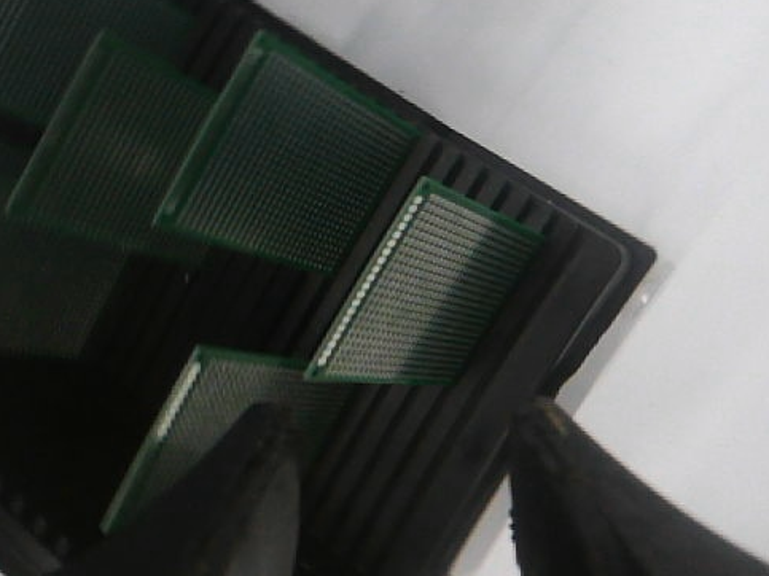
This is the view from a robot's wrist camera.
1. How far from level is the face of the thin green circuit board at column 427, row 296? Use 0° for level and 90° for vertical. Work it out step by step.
Normal (right, down, forward): x=0.66, y=0.53, z=-0.54
Up: x=-0.28, y=-0.11, z=-0.96
Result: 74°.
